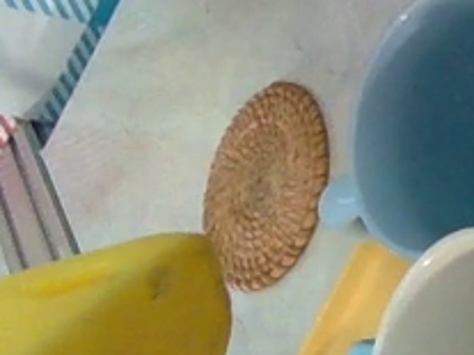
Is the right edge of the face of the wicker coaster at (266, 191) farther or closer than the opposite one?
closer
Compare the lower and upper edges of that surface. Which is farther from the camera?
the upper edge
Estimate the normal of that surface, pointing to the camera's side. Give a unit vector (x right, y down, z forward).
[-0.85, -0.13, -0.51]
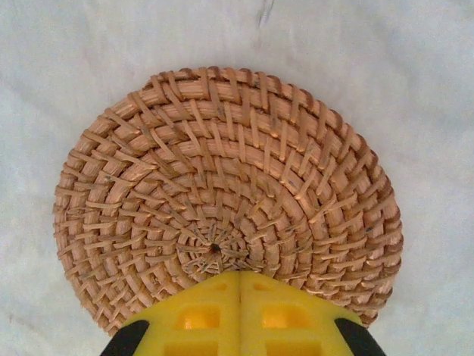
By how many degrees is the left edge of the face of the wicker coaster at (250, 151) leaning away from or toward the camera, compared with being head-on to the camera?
away from the camera by 2°
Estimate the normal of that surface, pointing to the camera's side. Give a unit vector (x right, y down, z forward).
[-0.07, 0.29, -0.96]
